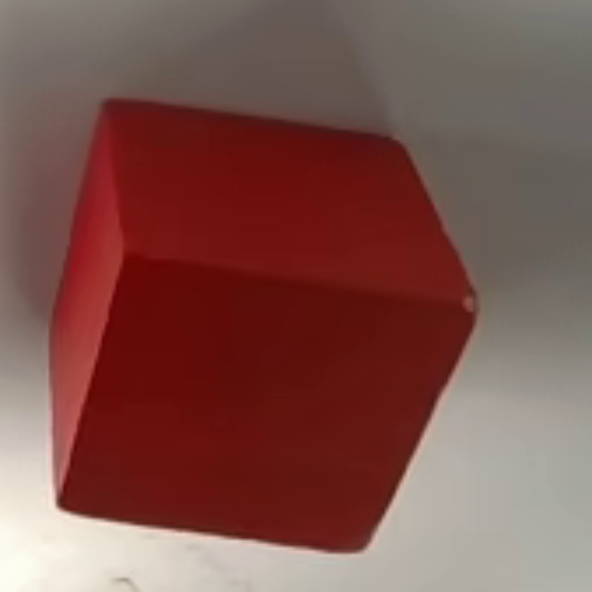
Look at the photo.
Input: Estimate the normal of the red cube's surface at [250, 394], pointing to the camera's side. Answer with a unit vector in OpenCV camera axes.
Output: x=0.15, y=0.54, z=-0.82
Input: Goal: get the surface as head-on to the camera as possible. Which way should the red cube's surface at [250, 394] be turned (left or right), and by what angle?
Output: Turn it left by 9°
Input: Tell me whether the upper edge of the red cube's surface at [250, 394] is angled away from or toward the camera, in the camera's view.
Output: Toward the camera
